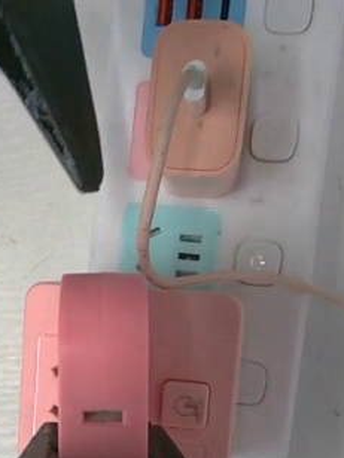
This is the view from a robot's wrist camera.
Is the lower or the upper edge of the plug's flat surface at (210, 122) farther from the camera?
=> the upper edge
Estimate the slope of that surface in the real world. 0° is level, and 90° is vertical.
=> 4°
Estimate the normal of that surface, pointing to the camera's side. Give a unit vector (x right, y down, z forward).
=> x=-0.02, y=-0.15, z=-0.99
